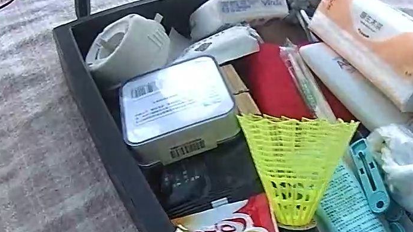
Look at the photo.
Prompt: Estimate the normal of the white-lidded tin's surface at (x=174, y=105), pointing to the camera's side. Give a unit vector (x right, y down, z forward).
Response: [-0.19, -0.72, -0.67]

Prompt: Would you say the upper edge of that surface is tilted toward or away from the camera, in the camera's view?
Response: Away

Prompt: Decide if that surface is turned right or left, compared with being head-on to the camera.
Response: Left

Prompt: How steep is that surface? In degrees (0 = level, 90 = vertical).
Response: 18°

